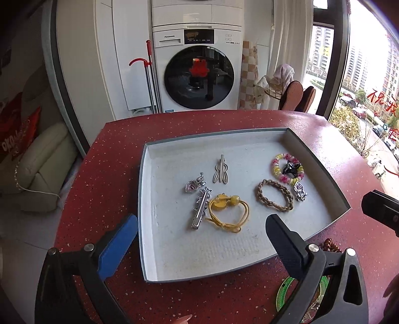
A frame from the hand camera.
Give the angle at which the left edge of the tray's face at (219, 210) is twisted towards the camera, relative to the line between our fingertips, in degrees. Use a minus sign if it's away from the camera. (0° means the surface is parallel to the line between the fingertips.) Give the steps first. Normal (right, down, forward): x=-0.03, y=-0.71, z=-0.71
Line between the fingertips: x=1.00, y=0.01, z=0.00
Result: -2
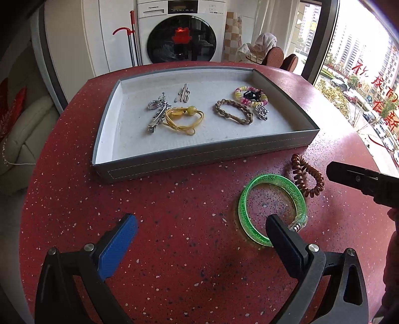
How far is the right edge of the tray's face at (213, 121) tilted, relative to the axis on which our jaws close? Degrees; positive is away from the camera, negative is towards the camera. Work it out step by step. Normal (right, down, forward): x=0.04, y=-0.58, z=-0.82
Line between the fingertips: x=1.00, y=0.01, z=0.00
Result: 2
